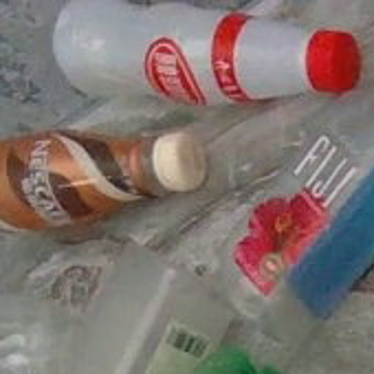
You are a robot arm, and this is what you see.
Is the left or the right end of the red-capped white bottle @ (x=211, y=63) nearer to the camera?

right

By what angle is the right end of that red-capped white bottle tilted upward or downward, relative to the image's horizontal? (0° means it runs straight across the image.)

0 deg

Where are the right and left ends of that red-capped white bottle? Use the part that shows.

(x=359, y=64) and (x=55, y=62)

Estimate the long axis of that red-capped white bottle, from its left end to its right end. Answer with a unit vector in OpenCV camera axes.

[0.79, 0.03, -0.61]

